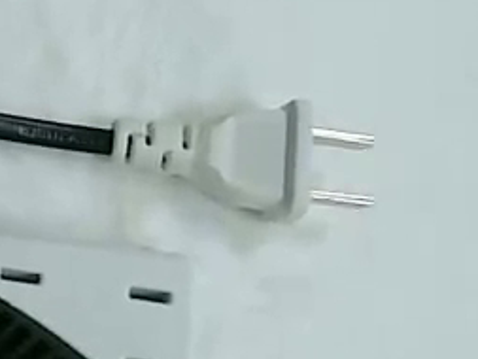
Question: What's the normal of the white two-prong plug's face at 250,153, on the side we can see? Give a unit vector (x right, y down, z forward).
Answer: [0.27, -0.15, -0.95]

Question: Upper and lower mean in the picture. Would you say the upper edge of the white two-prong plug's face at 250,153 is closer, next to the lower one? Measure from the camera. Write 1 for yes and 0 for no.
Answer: 0

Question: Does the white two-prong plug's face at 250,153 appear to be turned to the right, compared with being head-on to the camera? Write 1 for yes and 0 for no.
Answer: 1

